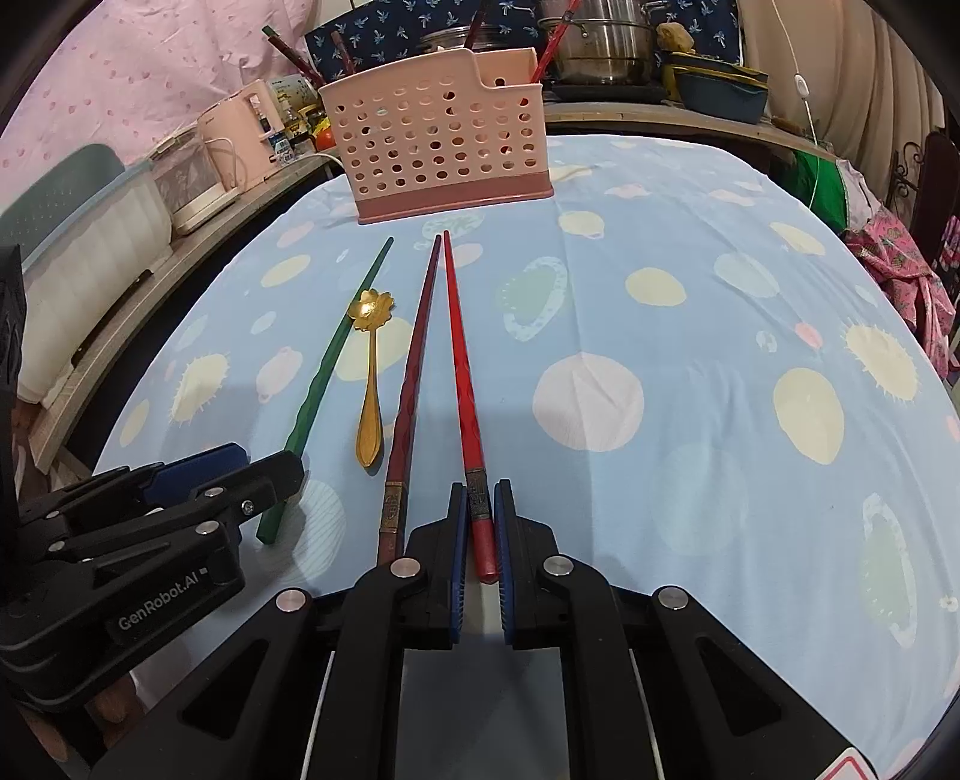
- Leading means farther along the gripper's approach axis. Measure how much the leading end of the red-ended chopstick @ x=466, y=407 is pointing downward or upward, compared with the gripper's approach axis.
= upward by 35°
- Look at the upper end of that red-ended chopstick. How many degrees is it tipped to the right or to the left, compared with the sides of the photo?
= to the left by 7°
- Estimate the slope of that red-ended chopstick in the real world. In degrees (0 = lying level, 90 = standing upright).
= 1°
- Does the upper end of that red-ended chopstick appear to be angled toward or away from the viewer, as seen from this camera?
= away from the viewer
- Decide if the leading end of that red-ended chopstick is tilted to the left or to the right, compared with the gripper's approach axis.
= to the left
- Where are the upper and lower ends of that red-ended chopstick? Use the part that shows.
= x=445, y=231 and x=490, y=583
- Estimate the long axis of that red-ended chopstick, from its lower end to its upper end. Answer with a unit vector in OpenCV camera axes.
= x=-0.12, y=-0.73, z=0.67
